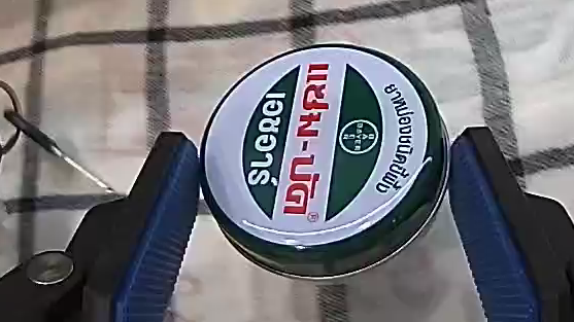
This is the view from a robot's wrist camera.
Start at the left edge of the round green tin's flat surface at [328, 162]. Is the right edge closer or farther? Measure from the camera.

Closer.

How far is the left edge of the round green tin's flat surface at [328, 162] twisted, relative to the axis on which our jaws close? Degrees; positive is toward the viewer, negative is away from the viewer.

-10

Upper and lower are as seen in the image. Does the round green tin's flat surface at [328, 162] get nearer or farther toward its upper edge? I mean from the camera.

Farther.

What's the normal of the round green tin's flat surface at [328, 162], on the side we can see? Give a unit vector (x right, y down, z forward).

[-0.21, -0.51, -0.84]

